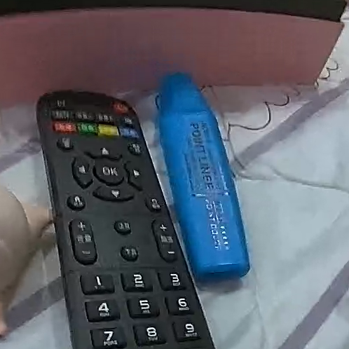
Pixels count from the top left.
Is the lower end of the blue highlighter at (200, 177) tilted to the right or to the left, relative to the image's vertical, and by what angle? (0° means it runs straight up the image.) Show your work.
Ends: lower (222, 282); upper (174, 73)
Result: 13° right
